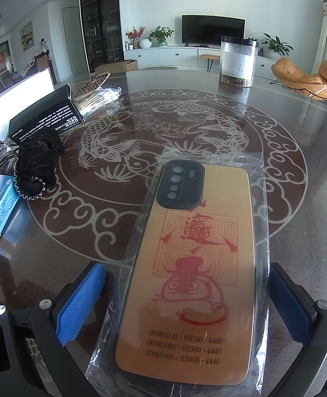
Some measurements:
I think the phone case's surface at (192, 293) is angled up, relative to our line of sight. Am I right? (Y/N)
Y
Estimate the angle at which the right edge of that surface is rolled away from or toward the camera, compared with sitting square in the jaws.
1° toward
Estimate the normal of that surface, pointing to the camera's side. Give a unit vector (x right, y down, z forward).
x=-0.09, y=-0.69, z=-0.72
